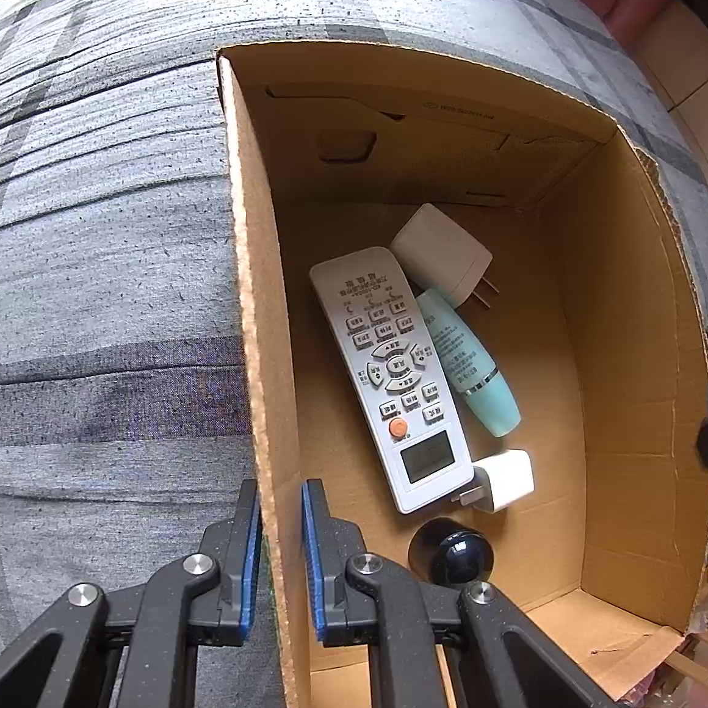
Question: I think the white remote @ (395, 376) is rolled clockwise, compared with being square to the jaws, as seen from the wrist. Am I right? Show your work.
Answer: Ends: upper (345, 252); lower (435, 503)
Axis, lower to upper (right, down, forward): (-0.35, -0.93, 0.02)
Fingers: (-0.21, -0.16, 0.97)
Result: no

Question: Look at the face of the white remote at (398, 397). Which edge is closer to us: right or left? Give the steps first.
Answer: Normal (right, down, forward): (0.24, -0.12, -0.96)
Result: left

